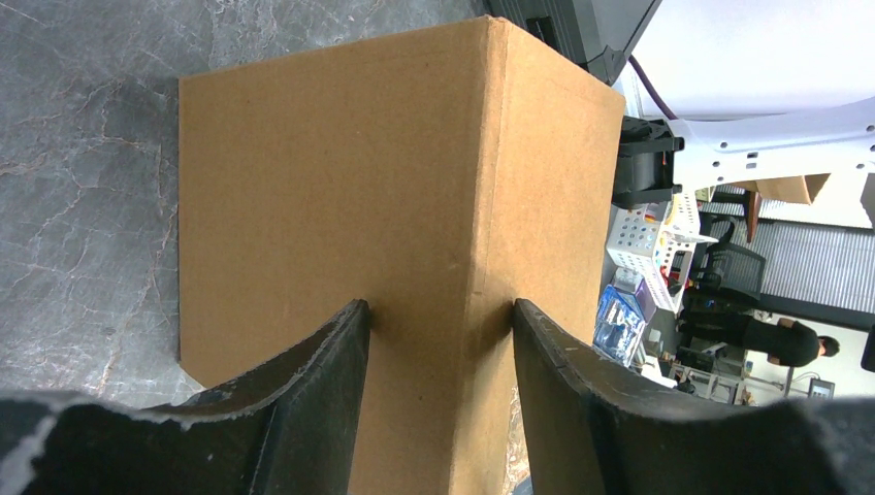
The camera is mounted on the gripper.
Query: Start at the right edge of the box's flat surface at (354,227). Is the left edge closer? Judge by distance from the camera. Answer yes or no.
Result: no
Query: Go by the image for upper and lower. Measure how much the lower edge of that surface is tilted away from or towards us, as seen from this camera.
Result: 3° away
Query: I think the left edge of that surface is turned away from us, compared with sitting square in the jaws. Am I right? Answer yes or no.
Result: yes
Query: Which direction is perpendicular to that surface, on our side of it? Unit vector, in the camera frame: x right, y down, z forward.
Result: [-0.64, 0.07, -0.77]
